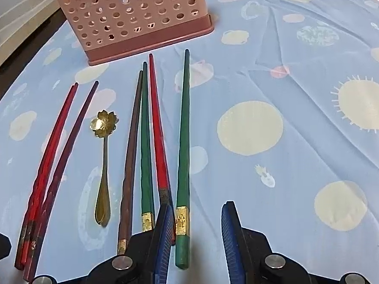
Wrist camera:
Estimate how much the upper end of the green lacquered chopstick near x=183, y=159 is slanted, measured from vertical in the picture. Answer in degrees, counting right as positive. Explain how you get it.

Ends: upper x=187, y=49; lower x=182, y=269
Result: 1

